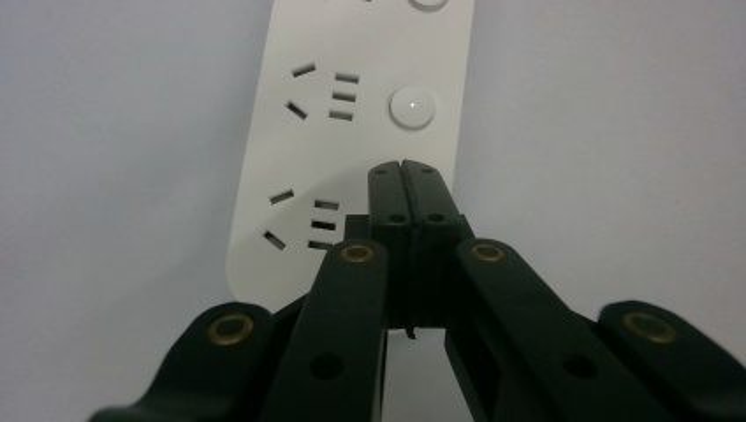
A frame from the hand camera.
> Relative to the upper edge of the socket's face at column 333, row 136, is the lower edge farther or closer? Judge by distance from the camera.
closer
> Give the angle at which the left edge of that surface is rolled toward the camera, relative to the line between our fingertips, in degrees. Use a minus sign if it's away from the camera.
1
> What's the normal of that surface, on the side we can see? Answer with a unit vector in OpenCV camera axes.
x=0.02, y=-0.09, z=-1.00
